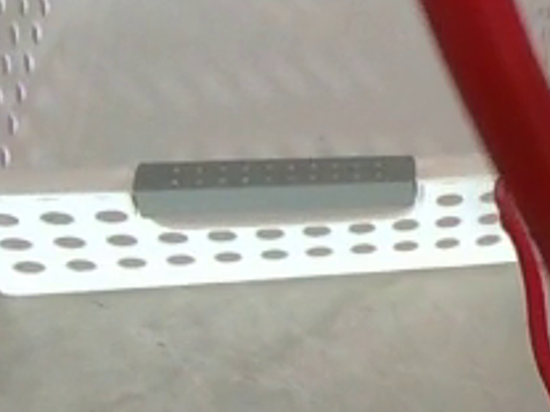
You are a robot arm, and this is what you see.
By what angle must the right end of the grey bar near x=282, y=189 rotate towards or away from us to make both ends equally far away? Turn it away from us by 4 deg.
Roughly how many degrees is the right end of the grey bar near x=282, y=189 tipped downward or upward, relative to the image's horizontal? Up by 2 deg.
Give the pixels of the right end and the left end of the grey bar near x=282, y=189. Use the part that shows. x=416, y=185 and x=133, y=194
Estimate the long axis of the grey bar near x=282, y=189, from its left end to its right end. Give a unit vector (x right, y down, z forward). x=1.00, y=-0.02, z=-0.08
